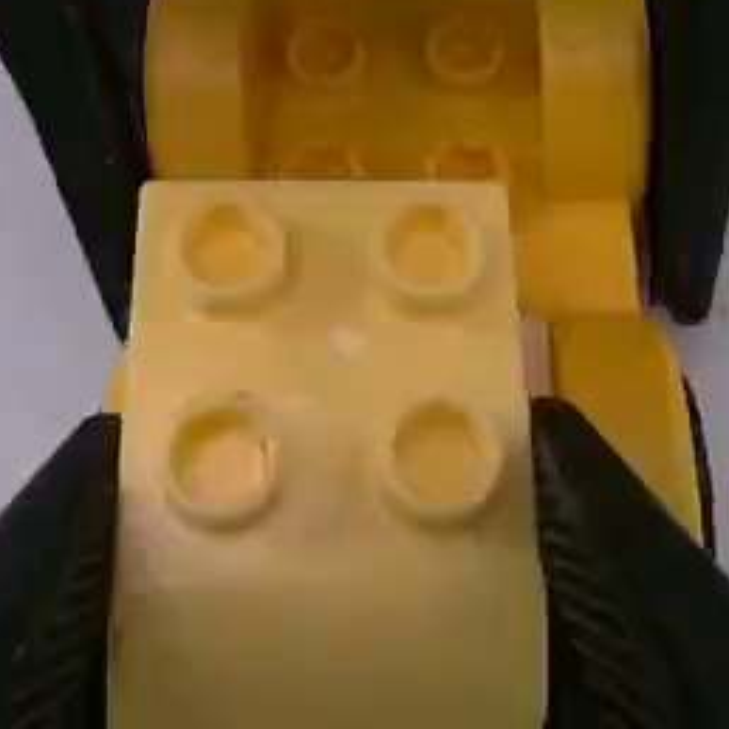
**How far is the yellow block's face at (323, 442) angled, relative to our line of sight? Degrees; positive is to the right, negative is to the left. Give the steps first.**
Normal (right, down, forward): [0.04, -0.28, -0.96]
Result: 0

